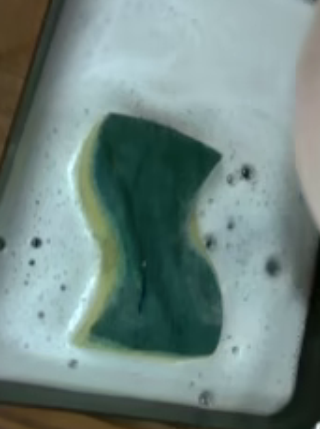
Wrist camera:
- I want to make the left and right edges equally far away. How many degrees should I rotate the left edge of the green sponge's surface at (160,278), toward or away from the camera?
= turn it 8 degrees away from the camera
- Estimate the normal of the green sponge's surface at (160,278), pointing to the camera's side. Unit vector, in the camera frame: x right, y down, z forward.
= x=0.14, y=-0.18, z=-0.97
